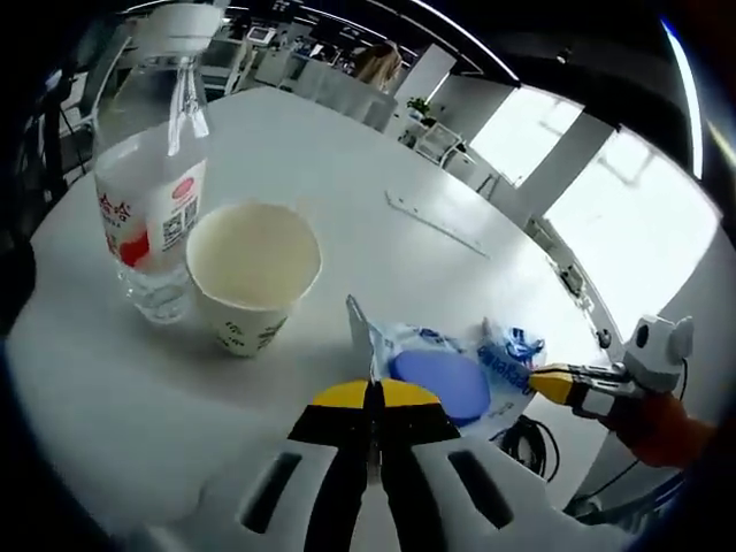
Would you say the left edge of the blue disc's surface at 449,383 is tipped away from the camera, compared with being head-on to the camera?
No.
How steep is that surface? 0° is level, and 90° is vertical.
9 degrees.
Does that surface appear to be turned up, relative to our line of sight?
Yes.
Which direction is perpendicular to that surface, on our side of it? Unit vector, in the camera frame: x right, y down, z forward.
(0.39, -0.71, -0.58)
